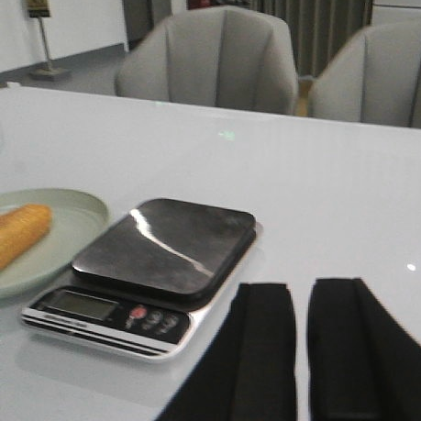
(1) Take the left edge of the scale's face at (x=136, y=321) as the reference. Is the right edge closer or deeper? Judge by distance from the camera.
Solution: Closer
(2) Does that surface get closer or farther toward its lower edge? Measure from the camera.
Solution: Closer
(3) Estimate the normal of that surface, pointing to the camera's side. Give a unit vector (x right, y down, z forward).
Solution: (-0.11, -0.80, -0.59)
